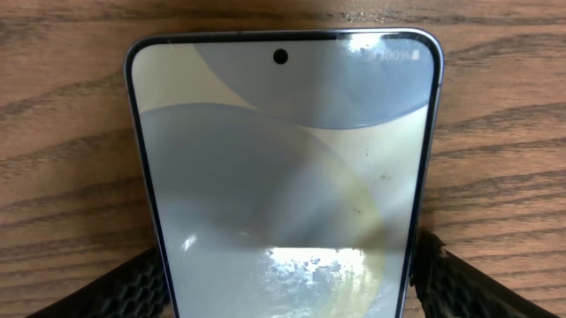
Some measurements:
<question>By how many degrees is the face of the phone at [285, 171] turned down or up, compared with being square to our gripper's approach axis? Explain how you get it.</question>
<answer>Normal (right, down, forward): (0.01, 0.34, -0.94)
Fingers: (0.01, -0.44, 0.90)
Result: Up by 6°.</answer>
